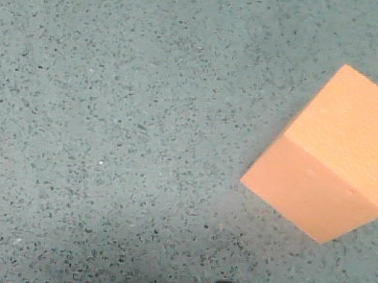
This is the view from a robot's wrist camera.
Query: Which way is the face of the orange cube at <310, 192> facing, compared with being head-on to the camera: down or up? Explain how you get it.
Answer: Normal (right, down, forward): (-0.60, 0.63, -0.50)
Result: Down.
